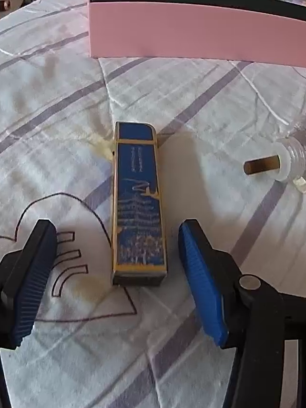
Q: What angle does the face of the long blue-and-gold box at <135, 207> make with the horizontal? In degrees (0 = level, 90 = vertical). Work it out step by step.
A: Normal (right, down, forward): (0.13, -0.55, -0.82)
Up: (0.12, -0.54, -0.84)
Result: 1°
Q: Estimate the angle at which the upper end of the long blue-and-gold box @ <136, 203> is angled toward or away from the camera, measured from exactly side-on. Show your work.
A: Ends: upper <134, 121>; lower <138, 285>
Axis, lower to upper (right, down, forward): (-0.06, -0.83, 0.55)
Result: Away from the camera by 37°
